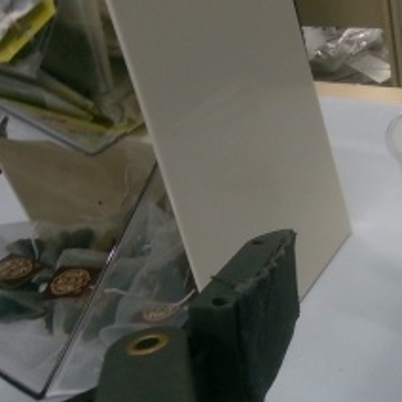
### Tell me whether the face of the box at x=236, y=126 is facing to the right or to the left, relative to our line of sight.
To the right

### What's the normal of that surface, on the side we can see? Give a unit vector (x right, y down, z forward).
(0.64, 0.17, -0.75)

